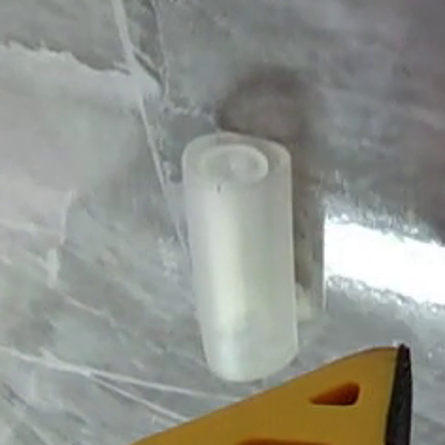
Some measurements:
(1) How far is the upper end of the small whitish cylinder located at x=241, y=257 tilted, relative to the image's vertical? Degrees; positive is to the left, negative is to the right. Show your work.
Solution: Ends: upper x=236, y=132; lower x=249, y=380
Result: 3
